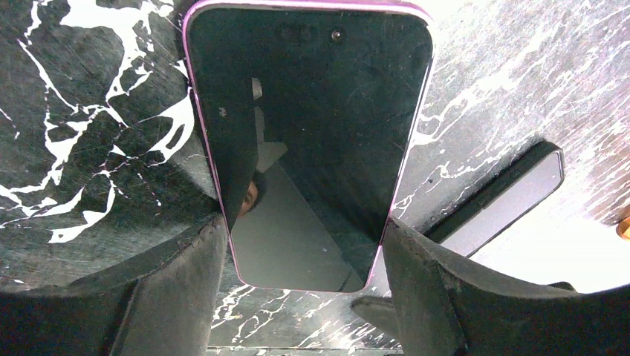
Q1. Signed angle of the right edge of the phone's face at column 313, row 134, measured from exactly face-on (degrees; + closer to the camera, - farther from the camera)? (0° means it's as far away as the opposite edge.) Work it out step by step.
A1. Normal (right, down, forward): x=0.00, y=0.66, z=-0.75
Result: 0

